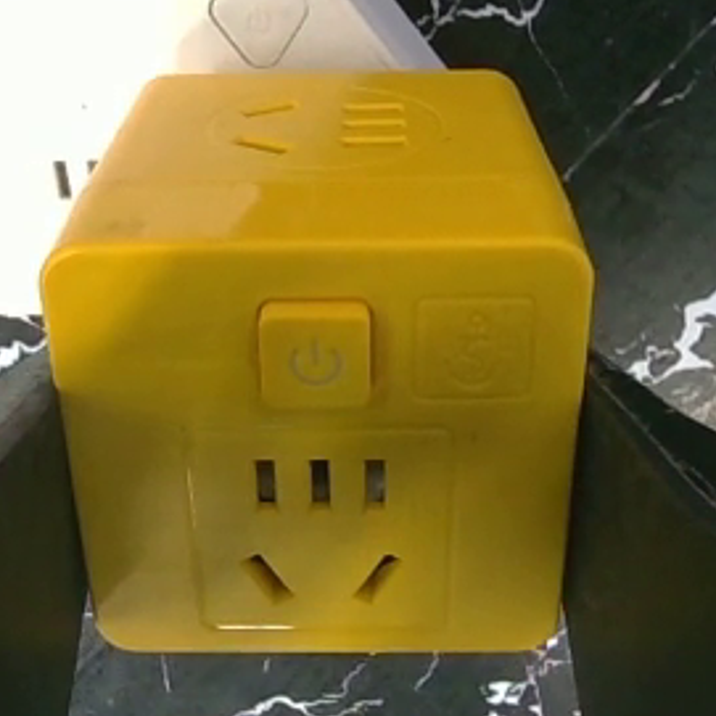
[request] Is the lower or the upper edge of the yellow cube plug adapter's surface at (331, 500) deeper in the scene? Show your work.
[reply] Normal (right, down, forward): [0.01, 0.53, -0.85]
Result: Lower
